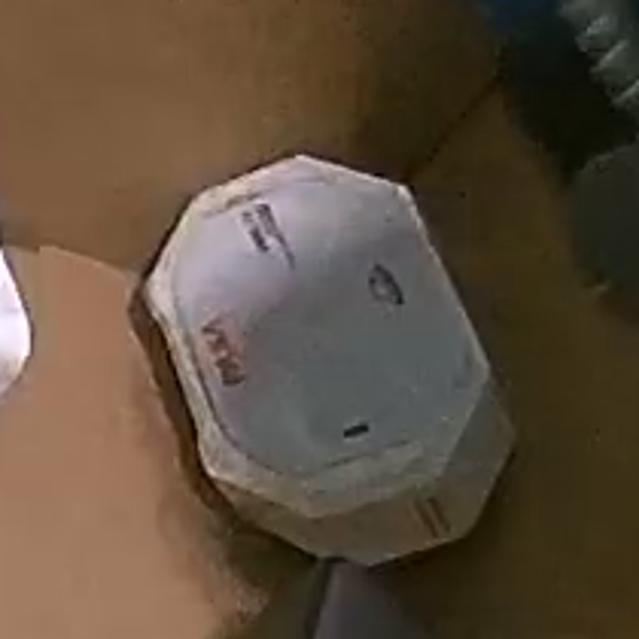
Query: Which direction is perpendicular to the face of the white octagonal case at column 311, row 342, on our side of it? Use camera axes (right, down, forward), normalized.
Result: [-0.27, -0.54, -0.80]
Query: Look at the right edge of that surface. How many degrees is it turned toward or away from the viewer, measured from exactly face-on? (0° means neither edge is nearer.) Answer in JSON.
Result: {"direction": "toward", "degrees": 19}
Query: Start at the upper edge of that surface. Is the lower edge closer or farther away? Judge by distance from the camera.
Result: Closer.
